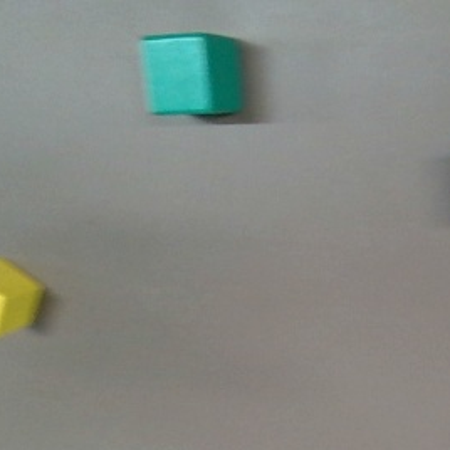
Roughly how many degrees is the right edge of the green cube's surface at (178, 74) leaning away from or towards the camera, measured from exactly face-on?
towards by 29 degrees

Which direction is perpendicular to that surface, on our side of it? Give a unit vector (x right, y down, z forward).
[-0.44, 0.18, -0.88]

